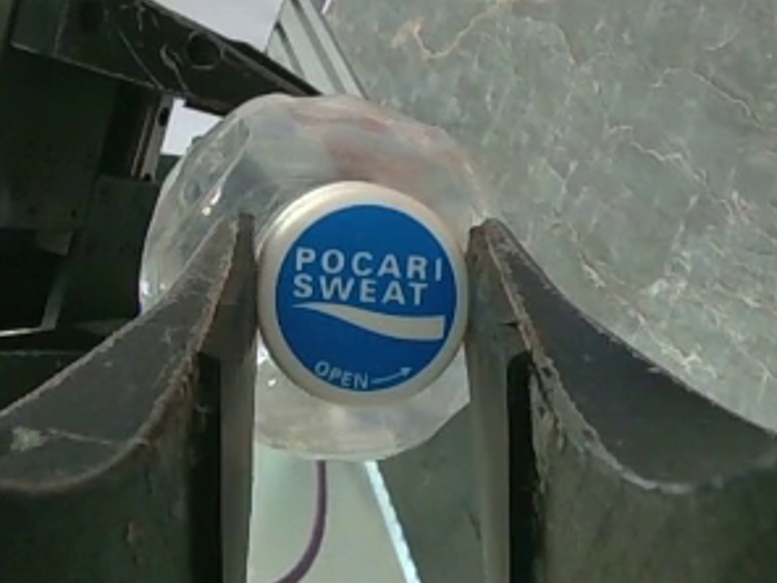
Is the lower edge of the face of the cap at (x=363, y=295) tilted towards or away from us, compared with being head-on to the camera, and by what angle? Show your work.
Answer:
Normal (right, down, forward): x=0.14, y=0.05, z=-0.99
Result: 3° away.
